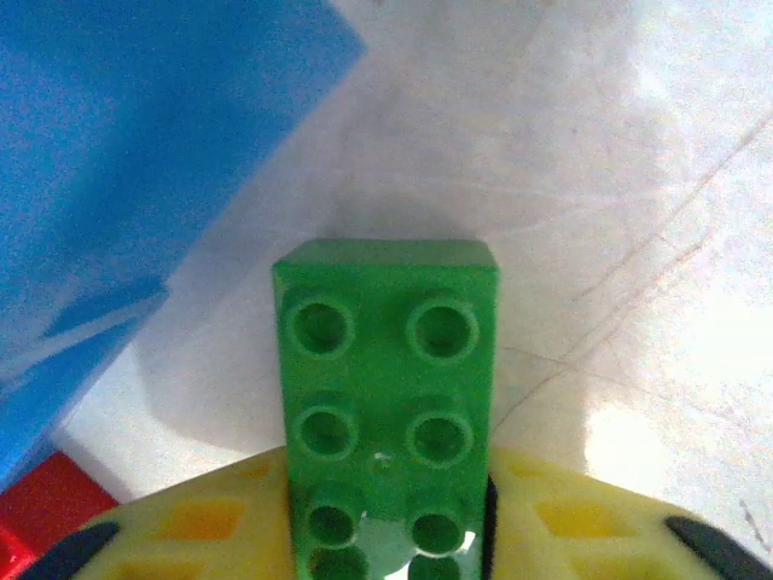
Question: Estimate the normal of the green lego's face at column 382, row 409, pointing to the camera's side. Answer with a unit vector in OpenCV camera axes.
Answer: (-0.03, 0.27, -0.96)

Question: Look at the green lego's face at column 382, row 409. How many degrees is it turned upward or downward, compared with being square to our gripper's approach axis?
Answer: Up by 10°.

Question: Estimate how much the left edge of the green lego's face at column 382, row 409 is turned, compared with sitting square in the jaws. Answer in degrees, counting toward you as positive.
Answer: -2

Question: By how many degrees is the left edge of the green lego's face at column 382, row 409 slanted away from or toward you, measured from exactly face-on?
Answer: Away by 3°.

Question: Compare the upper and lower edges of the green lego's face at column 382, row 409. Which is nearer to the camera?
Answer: Upper.

